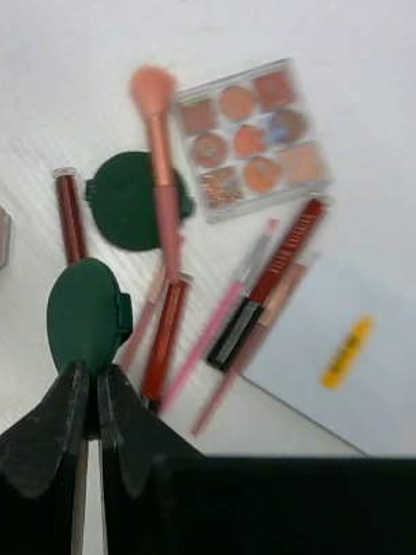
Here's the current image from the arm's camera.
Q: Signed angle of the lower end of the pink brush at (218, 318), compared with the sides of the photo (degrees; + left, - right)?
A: 32
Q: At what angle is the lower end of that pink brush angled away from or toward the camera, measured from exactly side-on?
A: Toward the camera by 5 deg
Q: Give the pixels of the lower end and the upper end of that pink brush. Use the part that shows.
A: (159, 412) and (277, 220)
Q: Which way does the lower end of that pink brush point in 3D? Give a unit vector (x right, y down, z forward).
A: [-0.51, 0.85, -0.14]
